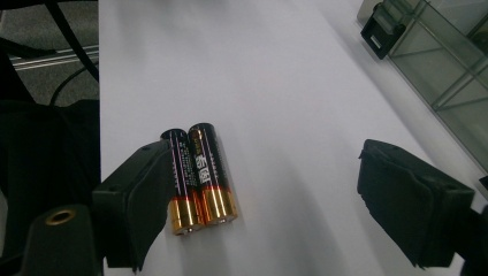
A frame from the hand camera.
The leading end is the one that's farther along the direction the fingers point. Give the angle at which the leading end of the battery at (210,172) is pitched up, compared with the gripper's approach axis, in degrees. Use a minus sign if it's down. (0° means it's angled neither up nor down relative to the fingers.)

41

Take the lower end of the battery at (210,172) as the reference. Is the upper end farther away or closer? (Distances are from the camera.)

farther away

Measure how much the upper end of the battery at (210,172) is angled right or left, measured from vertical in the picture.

13° left

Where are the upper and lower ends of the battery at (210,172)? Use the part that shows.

(199,123) and (222,223)

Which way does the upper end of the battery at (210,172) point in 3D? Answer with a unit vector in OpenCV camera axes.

[-0.27, -0.82, 0.51]

